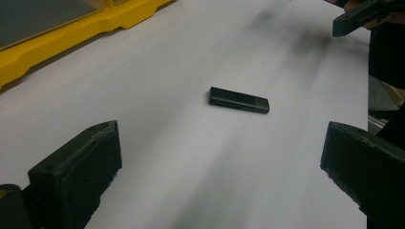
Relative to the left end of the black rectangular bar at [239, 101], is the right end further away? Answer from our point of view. yes
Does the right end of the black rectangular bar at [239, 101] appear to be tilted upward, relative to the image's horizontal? no
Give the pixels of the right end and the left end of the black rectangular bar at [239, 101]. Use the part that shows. [270, 107] and [209, 95]
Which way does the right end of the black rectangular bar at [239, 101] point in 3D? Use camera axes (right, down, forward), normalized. x=0.97, y=0.18, z=0.16
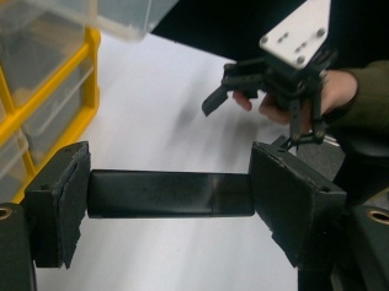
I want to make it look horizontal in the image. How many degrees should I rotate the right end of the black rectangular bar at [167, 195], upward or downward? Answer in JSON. {"turn": "none", "degrees": 0}
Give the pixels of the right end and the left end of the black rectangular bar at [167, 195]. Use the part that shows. [251, 196] and [87, 194]
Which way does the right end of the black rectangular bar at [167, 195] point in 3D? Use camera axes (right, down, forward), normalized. x=0.98, y=0.01, z=0.20
